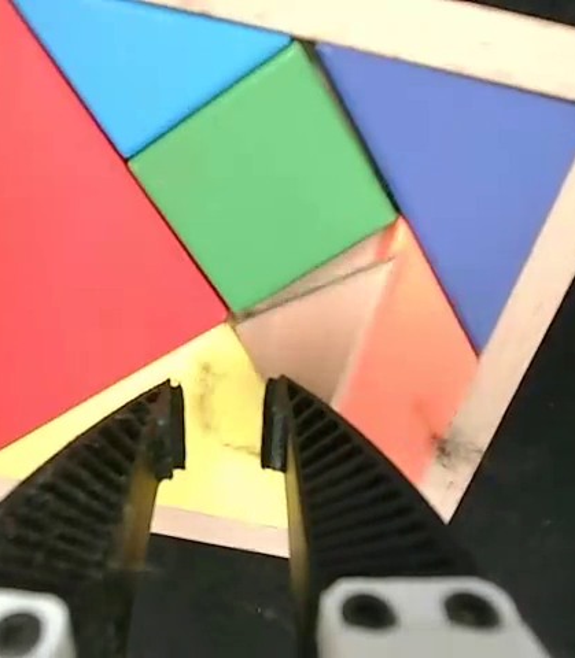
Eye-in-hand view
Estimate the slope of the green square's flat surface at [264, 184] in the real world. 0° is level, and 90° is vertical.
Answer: 1°
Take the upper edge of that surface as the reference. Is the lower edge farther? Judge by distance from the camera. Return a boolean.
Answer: true
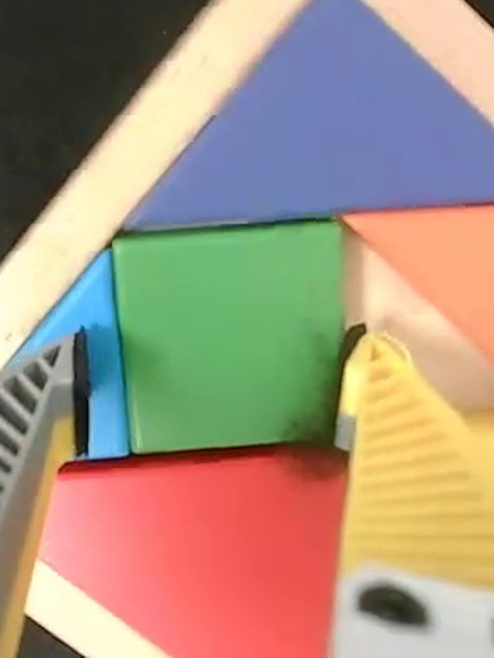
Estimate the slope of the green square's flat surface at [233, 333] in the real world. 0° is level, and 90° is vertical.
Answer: 2°
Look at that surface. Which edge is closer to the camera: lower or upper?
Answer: the upper edge
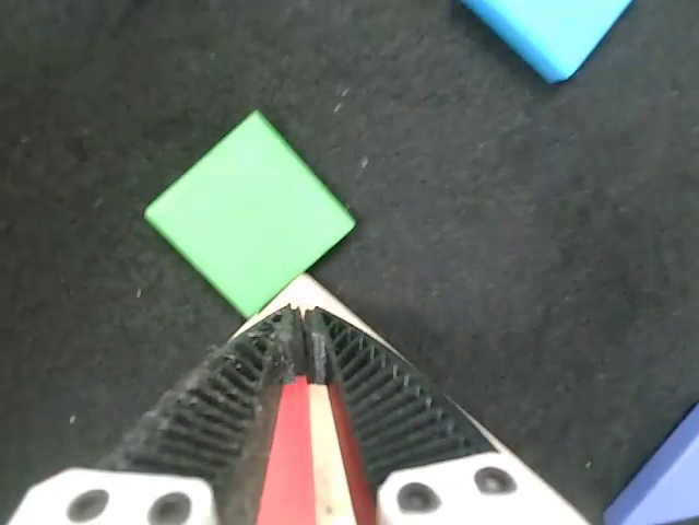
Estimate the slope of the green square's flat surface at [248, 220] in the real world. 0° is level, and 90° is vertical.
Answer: 0°
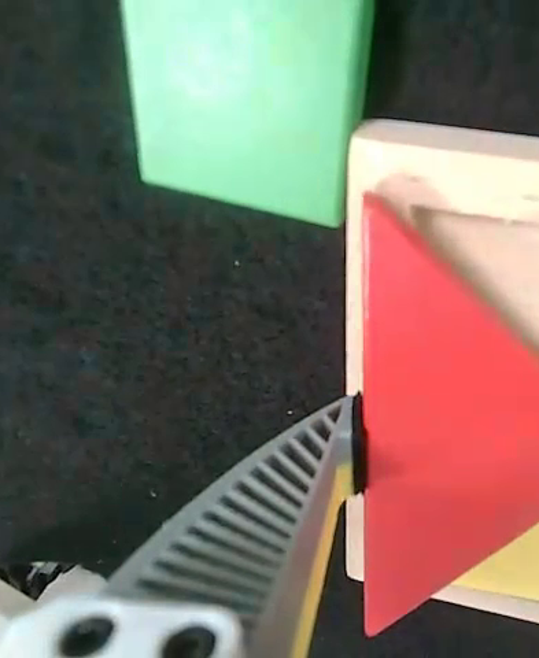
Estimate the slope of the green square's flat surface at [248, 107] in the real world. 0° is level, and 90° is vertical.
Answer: 1°
